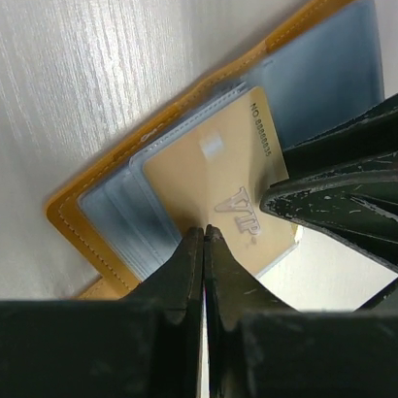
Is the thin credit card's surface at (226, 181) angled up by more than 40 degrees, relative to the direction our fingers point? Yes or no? No
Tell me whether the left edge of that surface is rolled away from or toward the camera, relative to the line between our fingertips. Toward the camera
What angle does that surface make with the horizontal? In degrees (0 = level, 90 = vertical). 5 degrees
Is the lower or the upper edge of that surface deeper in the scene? The lower edge
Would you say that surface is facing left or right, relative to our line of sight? Right
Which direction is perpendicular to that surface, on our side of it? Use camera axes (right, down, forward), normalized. x=0.49, y=0.39, z=-0.78
